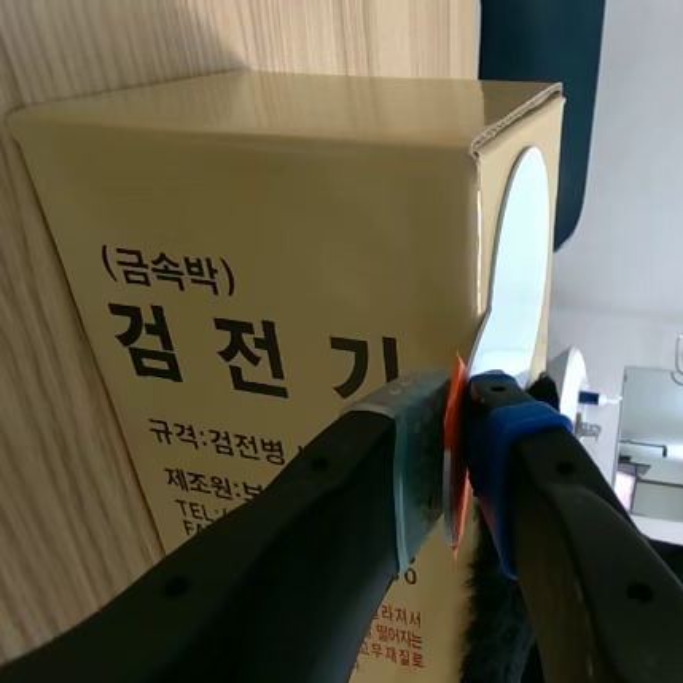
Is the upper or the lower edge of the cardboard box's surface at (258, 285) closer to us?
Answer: the upper edge
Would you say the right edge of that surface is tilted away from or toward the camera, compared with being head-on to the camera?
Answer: toward the camera
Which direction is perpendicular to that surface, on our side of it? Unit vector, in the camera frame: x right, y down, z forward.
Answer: [-0.37, 0.48, -0.80]
